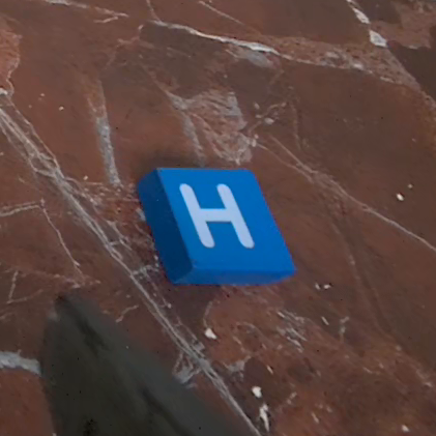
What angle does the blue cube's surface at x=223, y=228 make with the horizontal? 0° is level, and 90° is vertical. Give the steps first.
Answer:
Normal (right, down, forward): (0.49, -0.36, -0.80)
Up: (0.49, -0.37, -0.79)
Result: 1°.
